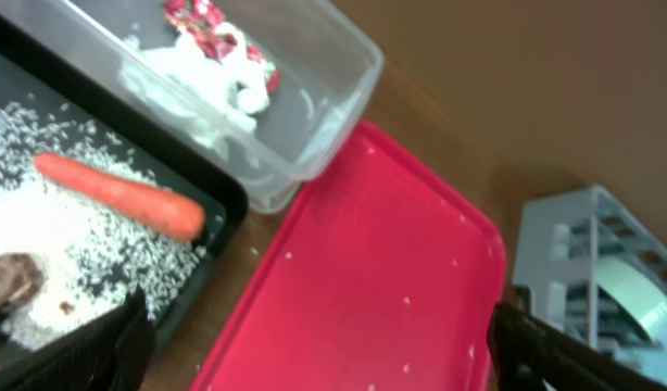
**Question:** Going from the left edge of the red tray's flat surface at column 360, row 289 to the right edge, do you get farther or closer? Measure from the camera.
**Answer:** Farther.

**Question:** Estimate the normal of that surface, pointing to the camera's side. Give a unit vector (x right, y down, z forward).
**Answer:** [0.49, -0.31, -0.81]

